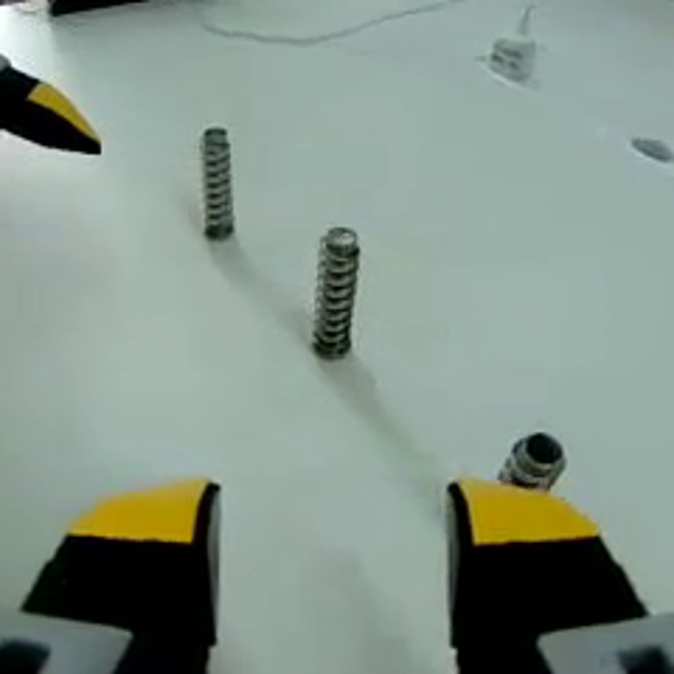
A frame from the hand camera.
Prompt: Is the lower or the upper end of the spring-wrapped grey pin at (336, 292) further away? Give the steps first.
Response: Ends: upper (341, 228); lower (331, 356)
Axis, lower to upper (right, down, forward): [0.06, -0.69, -0.72]
Result: lower

